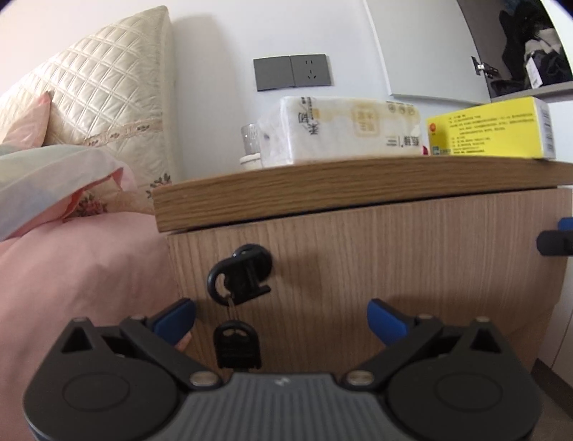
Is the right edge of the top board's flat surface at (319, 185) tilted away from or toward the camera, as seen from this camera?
Away
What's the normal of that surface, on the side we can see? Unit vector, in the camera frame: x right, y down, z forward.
x=0.08, y=0.19, z=-0.98
